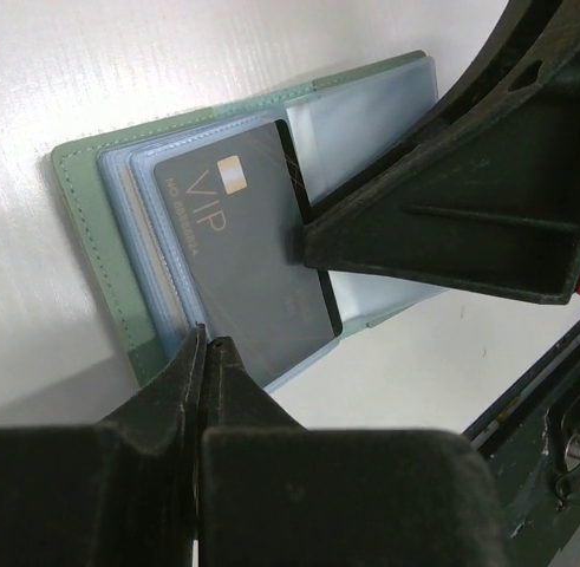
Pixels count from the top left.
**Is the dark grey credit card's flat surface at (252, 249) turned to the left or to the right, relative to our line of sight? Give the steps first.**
Normal (right, down, forward): (0.62, 0.05, -0.78)
Result: right

